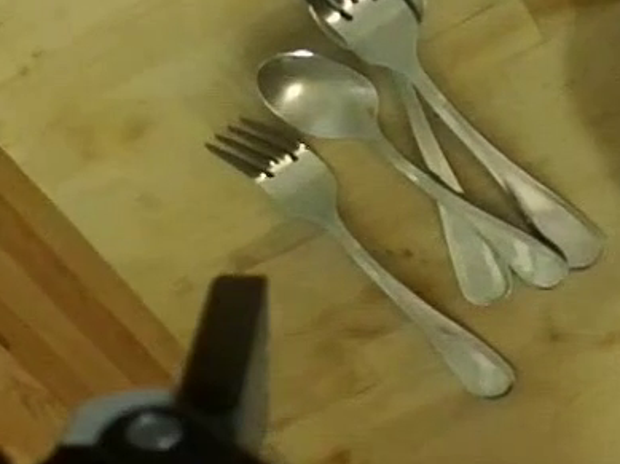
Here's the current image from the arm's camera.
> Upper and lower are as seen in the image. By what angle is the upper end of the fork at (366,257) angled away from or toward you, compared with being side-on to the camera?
toward by 31 degrees
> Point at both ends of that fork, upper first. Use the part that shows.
(233,119) and (501,397)
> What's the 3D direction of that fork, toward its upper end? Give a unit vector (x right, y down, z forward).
(-0.63, -0.64, -0.45)
